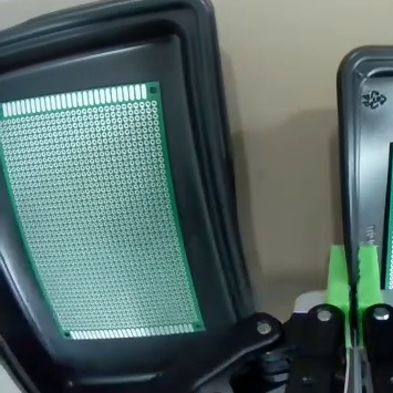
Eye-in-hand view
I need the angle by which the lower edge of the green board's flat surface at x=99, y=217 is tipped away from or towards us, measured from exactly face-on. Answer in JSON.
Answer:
{"direction": "away", "degrees": 26}
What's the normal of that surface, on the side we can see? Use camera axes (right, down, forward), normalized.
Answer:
[-0.03, 0.38, -0.92]
